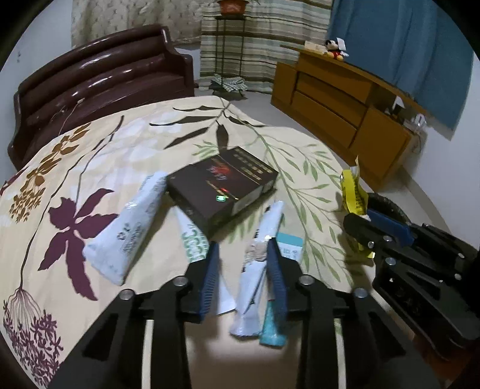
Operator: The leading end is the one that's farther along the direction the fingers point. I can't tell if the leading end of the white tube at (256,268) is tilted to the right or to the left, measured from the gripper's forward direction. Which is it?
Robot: to the right
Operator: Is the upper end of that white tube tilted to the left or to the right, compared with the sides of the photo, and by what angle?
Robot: 14° to the right
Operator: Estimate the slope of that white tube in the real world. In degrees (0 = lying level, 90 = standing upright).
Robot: 3°
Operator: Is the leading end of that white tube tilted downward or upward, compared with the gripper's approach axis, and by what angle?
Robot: 33° upward
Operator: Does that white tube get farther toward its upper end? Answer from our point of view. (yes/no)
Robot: yes
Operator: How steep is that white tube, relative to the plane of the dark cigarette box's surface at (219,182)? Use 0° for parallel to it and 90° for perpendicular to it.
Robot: 4°
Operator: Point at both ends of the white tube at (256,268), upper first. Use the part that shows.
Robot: (272,199) and (238,336)
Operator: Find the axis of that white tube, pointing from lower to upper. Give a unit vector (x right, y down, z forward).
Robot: x=0.26, y=-0.70, z=0.67
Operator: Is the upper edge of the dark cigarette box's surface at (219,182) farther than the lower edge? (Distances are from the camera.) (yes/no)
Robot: yes
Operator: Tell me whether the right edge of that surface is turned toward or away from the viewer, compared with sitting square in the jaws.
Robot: away from the viewer
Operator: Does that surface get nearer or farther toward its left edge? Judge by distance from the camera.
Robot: nearer
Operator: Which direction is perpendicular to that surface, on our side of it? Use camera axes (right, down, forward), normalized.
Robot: x=0.21, y=-0.69, z=-0.69
